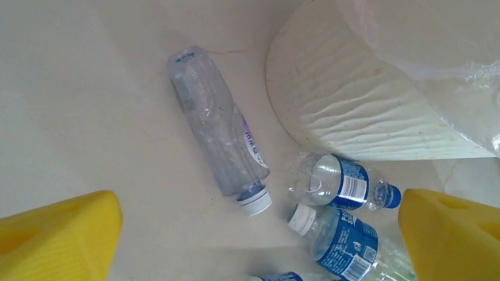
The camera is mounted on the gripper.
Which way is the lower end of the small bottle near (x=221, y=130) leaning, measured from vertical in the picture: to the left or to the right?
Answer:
to the right
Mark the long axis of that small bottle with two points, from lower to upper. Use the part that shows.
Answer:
(x=261, y=211) and (x=182, y=51)
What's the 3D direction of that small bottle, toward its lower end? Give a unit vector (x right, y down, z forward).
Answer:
(0.45, 0.89, 0.03)
